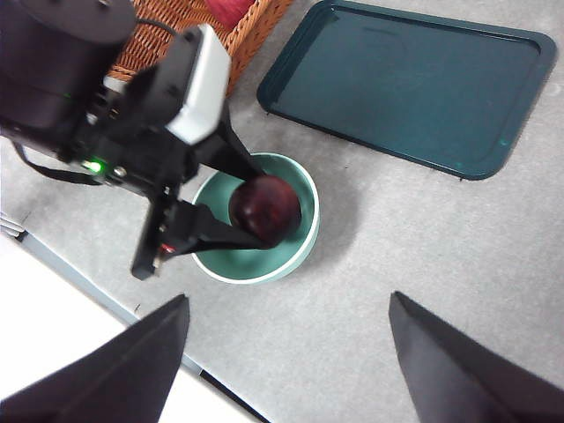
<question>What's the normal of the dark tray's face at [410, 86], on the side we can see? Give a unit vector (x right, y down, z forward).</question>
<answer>(-0.33, -0.39, -0.86)</answer>
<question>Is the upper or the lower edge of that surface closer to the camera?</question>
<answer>Lower</answer>
